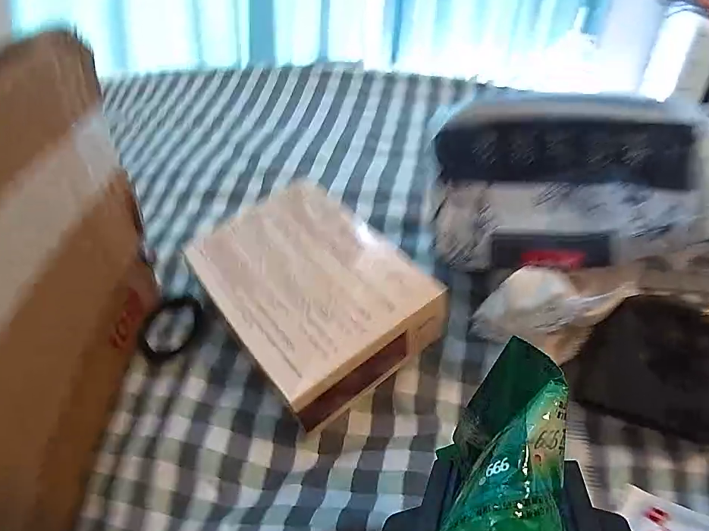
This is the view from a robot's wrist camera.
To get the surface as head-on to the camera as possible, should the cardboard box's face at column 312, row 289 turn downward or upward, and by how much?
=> Turn it down by 42°.
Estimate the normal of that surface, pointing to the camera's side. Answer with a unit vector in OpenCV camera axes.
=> [-0.11, -0.70, -0.71]
